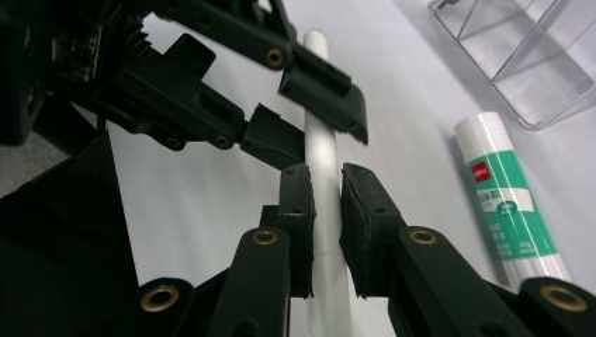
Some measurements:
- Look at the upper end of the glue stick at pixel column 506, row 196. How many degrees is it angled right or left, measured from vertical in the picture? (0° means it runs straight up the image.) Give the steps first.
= Ends: upper column 475, row 115; lower column 541, row 288
Result: left by 21°
